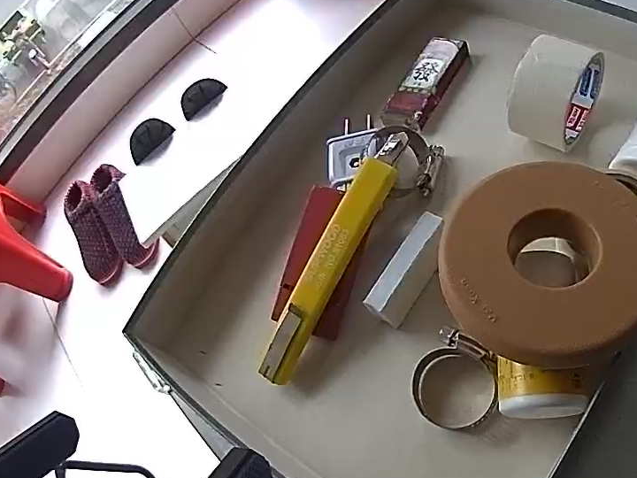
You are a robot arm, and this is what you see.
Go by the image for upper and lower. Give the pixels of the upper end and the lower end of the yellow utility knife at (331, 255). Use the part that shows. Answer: (401, 133) and (268, 380)
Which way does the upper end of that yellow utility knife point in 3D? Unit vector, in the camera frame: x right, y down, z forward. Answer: (0.48, -0.88, -0.06)
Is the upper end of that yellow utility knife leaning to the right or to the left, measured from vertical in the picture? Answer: right
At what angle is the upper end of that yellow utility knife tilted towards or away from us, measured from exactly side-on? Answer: towards by 4 degrees
